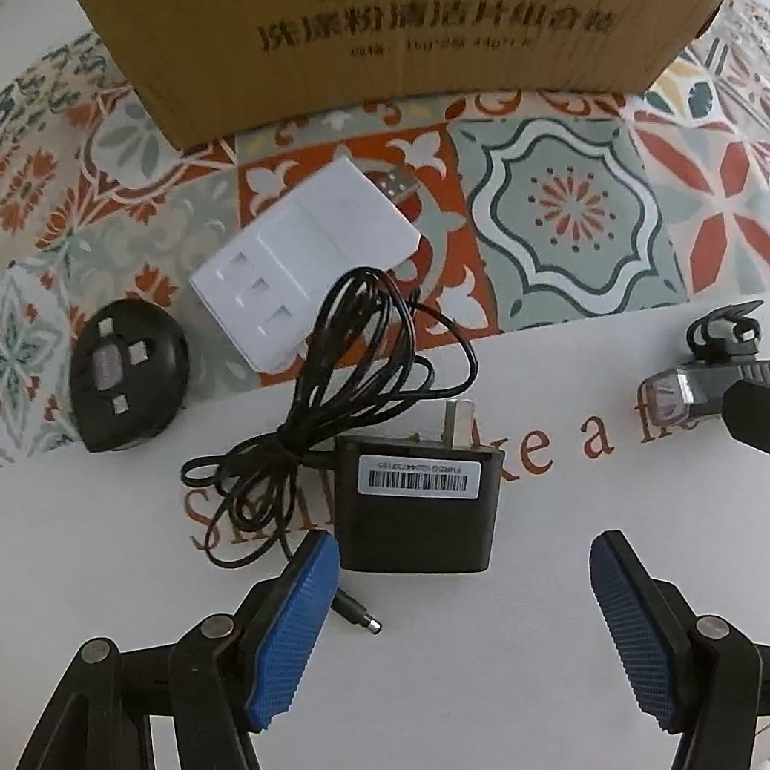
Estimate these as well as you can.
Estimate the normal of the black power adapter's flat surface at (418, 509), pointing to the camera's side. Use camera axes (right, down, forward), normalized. [0.06, 0.06, -1.00]
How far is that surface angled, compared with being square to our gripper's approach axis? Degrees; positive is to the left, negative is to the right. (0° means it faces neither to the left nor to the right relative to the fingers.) -13
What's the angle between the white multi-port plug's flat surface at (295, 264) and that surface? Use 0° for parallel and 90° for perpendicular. 9°.
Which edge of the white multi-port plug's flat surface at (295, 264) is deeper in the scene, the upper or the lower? The upper edge.
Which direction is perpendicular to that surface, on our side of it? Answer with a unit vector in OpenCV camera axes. [-0.02, -0.07, -1.00]
